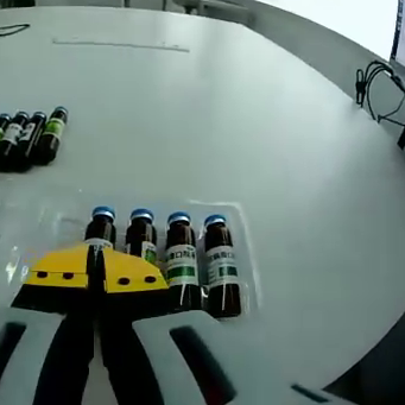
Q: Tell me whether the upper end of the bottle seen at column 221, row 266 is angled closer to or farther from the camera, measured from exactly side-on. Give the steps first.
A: Ends: upper column 213, row 214; lower column 225, row 318
Axis, lower to upper (right, down, forward): [-0.15, -0.77, 0.63]
Result: Farther from the camera
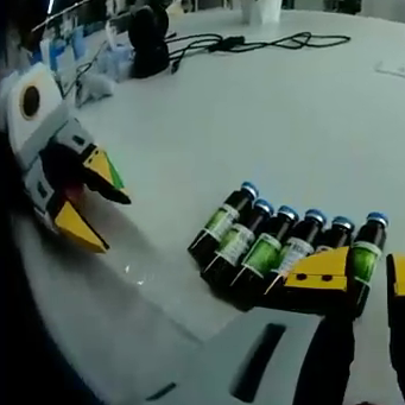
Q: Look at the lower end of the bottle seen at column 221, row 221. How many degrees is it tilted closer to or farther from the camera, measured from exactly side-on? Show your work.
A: Ends: lower column 193, row 259; upper column 252, row 184
Axis, upper to lower (right, down, forward): [-0.66, 0.69, -0.30]
Result: Closer to the camera by 18 degrees
